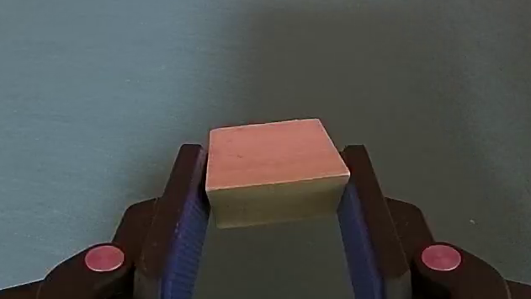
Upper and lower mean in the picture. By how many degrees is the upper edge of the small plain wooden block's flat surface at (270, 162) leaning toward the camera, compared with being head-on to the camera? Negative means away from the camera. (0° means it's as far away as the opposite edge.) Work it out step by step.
Normal (right, down, forward): [-0.07, -0.87, -0.49]
Result: -59
